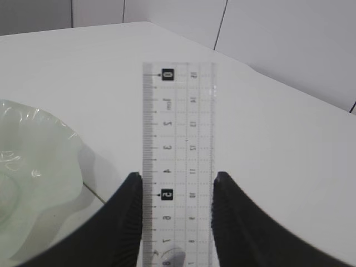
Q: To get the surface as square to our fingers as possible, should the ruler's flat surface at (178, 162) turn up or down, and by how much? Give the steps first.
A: Normal (right, down, forward): [0.10, 0.09, -0.99]
Fingers: [-0.02, -0.45, 0.89]
Result: turn it 21° down
